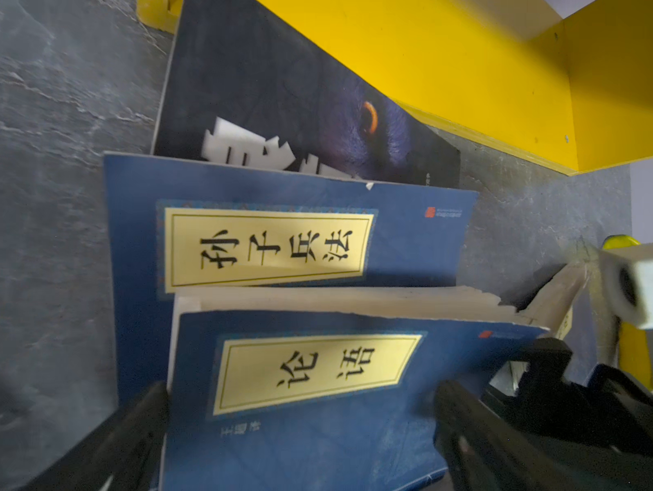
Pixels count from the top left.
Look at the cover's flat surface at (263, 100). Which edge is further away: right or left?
The right edge
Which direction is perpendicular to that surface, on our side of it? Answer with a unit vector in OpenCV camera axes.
(0.65, 0.08, -0.75)
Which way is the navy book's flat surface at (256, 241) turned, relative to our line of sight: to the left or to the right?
To the right
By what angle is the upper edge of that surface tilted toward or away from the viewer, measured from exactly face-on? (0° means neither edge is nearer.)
18 deg toward the viewer
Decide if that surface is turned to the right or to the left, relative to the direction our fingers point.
To the right
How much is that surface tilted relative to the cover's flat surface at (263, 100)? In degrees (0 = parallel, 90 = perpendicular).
14 deg
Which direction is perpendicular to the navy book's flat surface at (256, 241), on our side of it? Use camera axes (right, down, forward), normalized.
(0.55, 0.30, -0.78)
